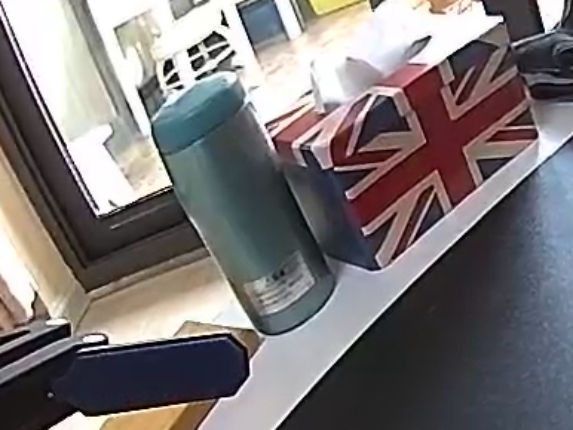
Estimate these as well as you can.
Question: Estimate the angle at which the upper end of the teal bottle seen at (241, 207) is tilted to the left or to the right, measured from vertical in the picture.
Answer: 27° to the left.

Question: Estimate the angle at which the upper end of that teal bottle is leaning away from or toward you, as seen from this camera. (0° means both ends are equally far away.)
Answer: 20° toward me.

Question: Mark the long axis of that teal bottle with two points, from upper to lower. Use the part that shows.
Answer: (186, 88) and (303, 323)

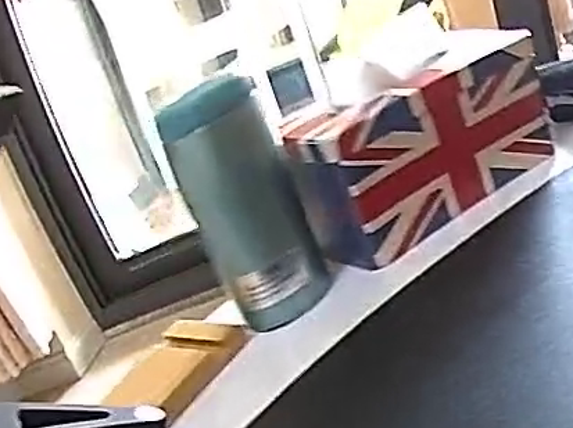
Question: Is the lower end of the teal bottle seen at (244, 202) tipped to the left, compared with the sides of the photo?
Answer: Nope.

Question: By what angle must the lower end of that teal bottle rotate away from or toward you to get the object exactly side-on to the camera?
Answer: Turn it 16° toward me.

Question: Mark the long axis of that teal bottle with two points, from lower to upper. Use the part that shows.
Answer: (294, 321) and (202, 83)

